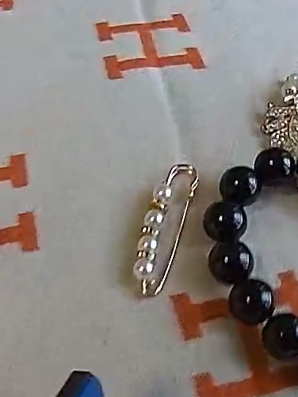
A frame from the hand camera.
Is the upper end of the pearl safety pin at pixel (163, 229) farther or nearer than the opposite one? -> farther
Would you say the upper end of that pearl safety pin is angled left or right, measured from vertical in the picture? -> right
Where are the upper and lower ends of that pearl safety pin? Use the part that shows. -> (185, 163) and (142, 296)
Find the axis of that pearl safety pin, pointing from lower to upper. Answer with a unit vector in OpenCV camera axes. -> [0.29, -0.81, 0.51]
